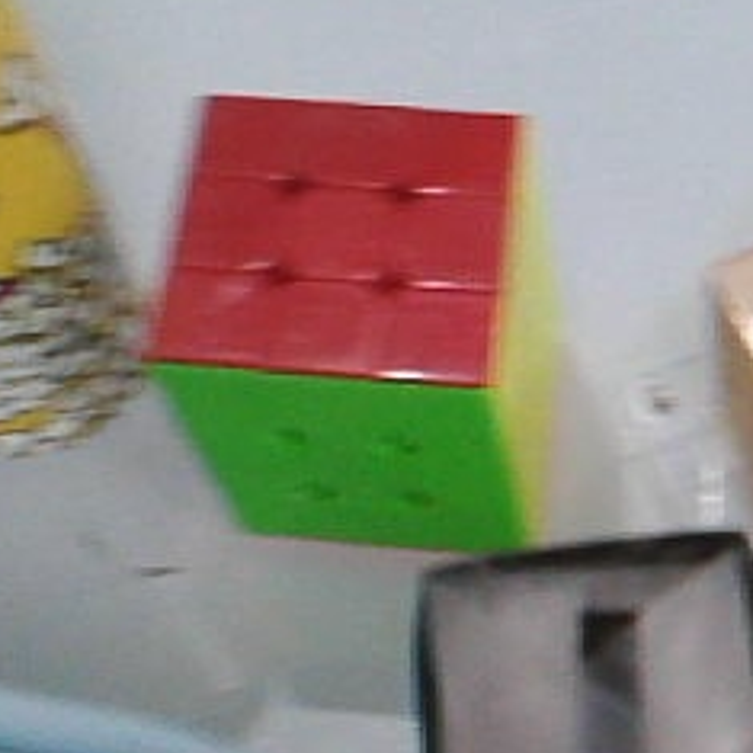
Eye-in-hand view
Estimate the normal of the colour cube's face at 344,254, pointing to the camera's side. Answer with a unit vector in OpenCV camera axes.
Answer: (-0.16, -0.56, -0.82)
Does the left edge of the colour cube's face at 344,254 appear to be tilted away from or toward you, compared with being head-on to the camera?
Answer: away
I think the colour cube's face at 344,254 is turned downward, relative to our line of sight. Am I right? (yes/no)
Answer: no
